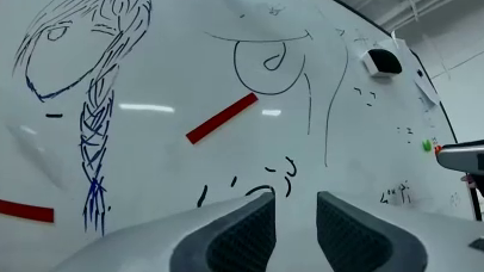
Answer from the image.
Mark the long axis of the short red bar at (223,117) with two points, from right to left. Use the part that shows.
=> (255,95) and (189,140)
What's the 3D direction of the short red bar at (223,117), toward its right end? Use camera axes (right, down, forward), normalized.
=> (0.71, -0.58, 0.40)
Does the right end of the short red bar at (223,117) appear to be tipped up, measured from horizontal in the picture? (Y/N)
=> Y
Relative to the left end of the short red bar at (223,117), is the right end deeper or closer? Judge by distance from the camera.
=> deeper
